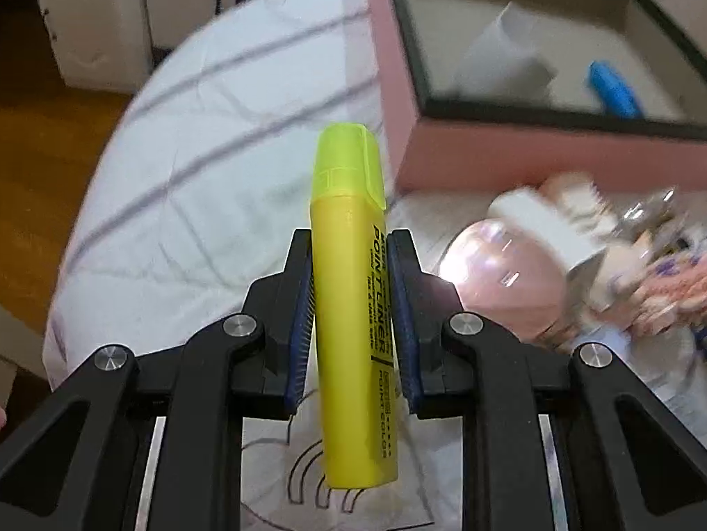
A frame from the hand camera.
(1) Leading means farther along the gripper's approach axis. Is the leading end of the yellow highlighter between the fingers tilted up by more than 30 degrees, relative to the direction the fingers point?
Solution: Yes.
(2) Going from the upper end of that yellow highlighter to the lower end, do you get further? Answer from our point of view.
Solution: No.
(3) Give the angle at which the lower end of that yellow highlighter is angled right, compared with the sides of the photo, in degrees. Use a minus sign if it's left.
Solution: 3
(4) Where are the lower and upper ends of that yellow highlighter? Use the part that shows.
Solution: <364, 488> and <343, 123>
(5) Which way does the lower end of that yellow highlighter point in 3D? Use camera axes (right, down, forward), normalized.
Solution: [0.06, 0.97, -0.25]
